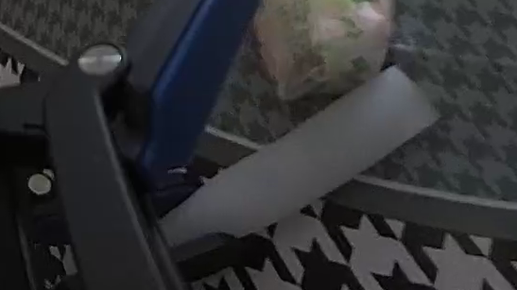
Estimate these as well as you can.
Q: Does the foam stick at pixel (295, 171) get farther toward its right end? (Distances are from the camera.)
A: No.
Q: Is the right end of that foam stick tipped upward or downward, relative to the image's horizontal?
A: Up.
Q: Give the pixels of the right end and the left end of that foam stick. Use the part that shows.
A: (419, 87) and (167, 243)
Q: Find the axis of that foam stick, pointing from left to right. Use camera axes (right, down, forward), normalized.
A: (0.78, -0.54, -0.33)
